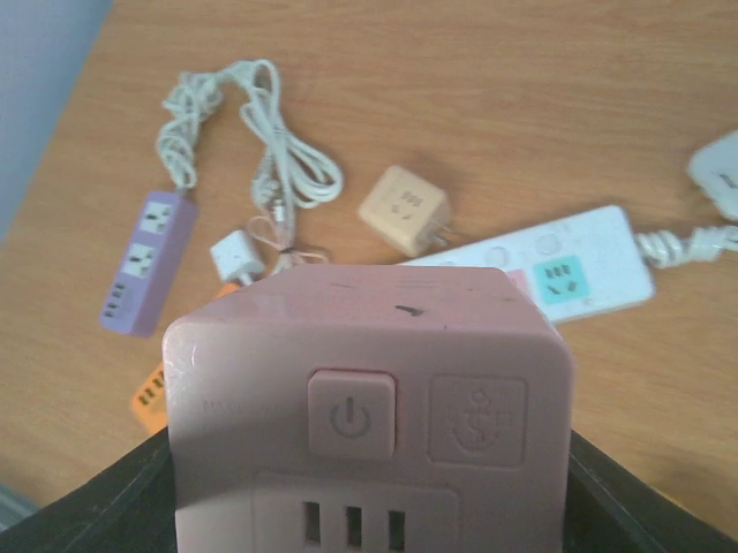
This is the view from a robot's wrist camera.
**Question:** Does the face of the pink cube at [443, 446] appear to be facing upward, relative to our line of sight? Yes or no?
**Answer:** no

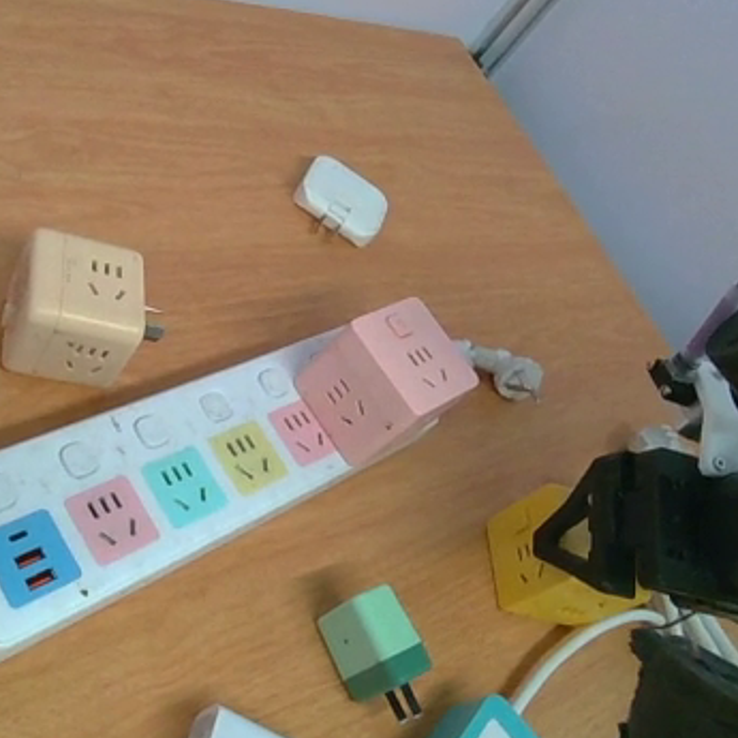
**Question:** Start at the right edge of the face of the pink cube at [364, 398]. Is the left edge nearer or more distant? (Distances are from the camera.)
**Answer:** more distant

